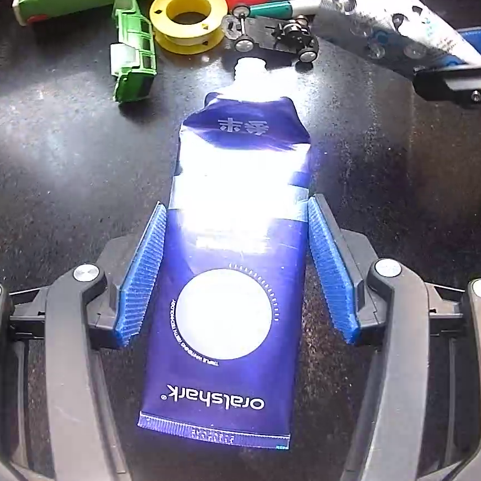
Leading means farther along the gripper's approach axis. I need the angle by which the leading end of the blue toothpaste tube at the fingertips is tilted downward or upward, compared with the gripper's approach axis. 48 degrees up.
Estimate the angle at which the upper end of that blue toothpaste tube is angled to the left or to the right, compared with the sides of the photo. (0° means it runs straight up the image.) 6 degrees right.
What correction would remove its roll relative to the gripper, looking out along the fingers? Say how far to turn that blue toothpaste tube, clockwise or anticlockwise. Turn it 7 degrees anticlockwise.
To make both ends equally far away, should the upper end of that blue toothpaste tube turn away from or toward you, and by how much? Turn it 6 degrees toward me.
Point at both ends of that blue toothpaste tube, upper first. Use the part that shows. (251, 58) and (213, 445)
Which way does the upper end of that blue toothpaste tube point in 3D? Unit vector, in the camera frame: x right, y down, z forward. [0.09, -0.99, 0.12]
